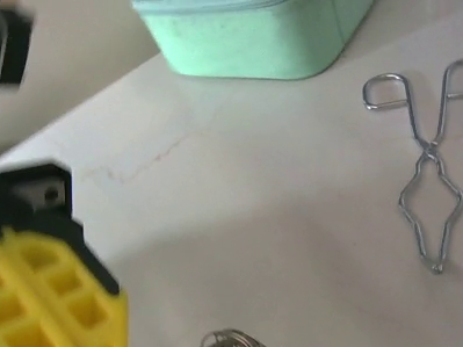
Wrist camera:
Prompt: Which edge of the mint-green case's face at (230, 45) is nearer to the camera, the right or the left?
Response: right

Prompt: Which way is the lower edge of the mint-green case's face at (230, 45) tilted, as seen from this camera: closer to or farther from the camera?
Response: farther

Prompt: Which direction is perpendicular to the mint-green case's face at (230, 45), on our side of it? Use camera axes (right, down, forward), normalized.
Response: [-0.52, 0.72, -0.47]

